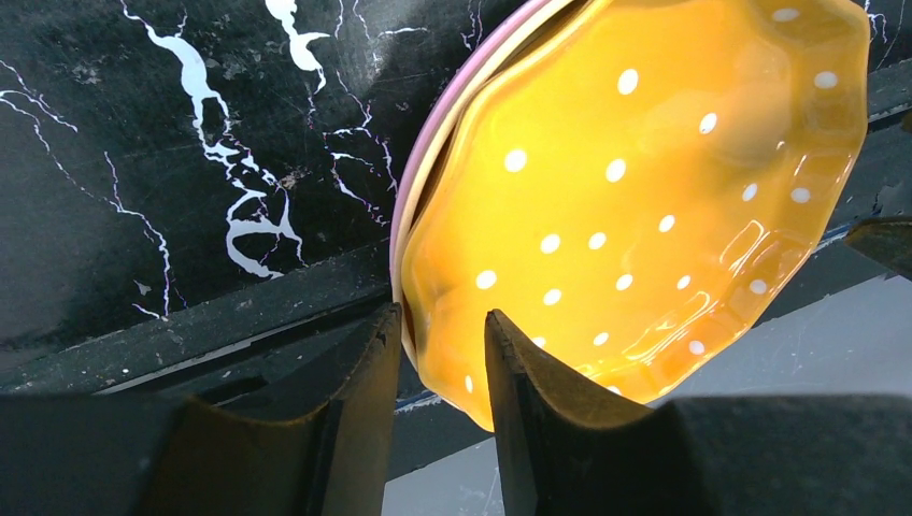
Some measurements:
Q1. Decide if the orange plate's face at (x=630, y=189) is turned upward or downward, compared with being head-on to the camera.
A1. Downward.

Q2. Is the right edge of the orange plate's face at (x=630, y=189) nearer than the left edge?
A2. No.

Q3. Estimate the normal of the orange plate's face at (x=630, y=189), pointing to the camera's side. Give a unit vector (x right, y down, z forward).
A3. x=0.37, y=0.50, z=-0.78

